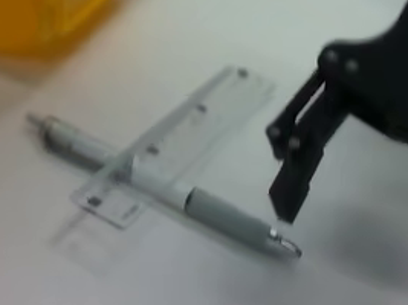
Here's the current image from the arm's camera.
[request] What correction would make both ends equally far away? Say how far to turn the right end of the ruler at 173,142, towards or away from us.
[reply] turn it 44° towards us
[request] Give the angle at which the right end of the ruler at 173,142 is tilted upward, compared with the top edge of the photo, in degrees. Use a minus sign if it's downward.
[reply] 39
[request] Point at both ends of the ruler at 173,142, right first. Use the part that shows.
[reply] 262,71 and 83,214
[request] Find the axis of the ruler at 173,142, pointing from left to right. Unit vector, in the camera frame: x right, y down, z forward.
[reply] [0.55, -0.46, 0.70]
